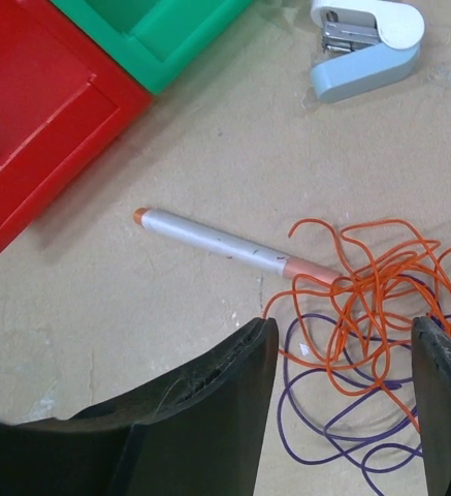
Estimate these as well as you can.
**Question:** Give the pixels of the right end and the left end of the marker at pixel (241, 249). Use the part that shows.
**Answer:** (338, 280) and (134, 215)

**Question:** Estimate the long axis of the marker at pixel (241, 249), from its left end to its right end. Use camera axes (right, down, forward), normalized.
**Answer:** x=0.91, y=0.30, z=-0.29

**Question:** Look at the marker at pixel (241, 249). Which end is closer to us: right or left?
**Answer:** right

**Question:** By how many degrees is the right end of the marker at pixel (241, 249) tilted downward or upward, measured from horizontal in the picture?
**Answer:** down by 18 deg

